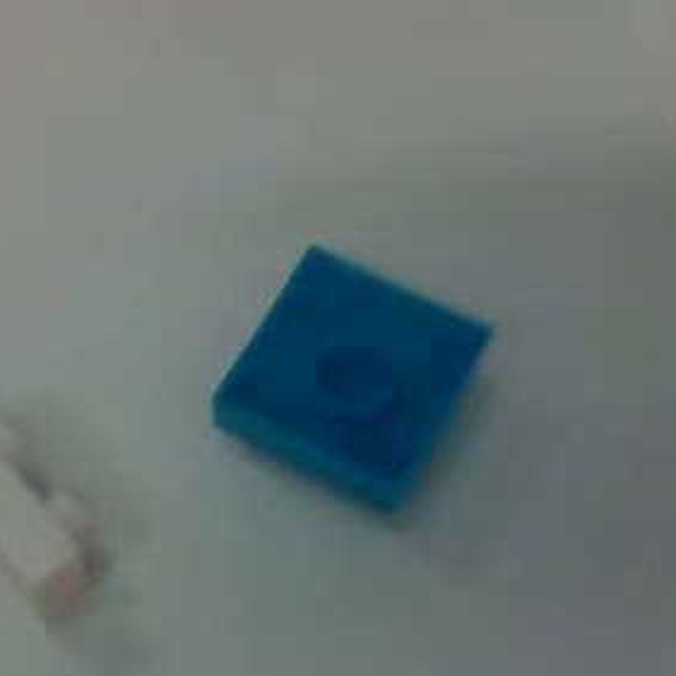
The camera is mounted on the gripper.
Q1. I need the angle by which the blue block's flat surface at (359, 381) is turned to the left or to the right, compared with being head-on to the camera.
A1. Right by 5 deg

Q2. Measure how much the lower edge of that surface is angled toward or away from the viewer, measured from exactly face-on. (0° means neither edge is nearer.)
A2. Toward by 27 deg

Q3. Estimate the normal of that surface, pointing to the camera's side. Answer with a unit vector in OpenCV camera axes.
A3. x=0.06, y=-0.48, z=-0.88

